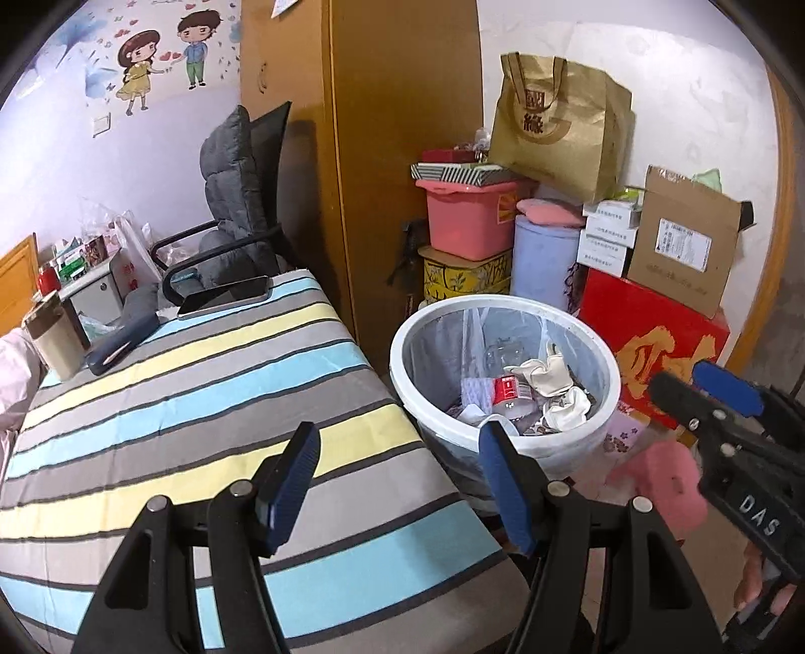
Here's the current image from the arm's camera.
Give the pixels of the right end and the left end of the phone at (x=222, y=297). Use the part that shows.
(x=270, y=286) and (x=175, y=309)
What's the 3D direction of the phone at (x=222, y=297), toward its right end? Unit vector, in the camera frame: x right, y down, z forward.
x=0.95, y=-0.17, z=0.24
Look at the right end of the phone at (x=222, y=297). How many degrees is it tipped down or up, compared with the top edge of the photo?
up by 14°
